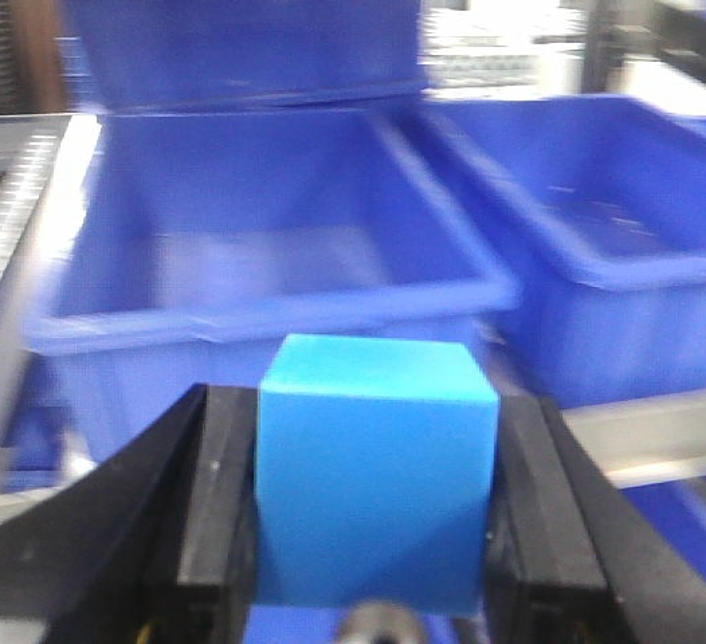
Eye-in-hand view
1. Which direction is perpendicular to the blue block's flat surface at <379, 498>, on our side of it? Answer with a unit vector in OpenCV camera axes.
[-0.02, 0.37, -0.93]
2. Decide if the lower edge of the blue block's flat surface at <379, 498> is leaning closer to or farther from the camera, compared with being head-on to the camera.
Farther from the camera
